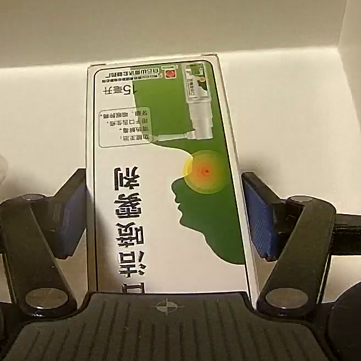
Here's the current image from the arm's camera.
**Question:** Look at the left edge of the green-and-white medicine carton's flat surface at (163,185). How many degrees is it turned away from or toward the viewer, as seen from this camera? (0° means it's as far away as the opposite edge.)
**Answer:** away by 5 degrees

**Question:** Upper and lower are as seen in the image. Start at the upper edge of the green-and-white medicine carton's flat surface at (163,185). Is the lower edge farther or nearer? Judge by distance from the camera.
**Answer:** nearer

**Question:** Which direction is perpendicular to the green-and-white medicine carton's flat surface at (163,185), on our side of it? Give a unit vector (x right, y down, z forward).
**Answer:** (-0.04, -0.34, -0.94)

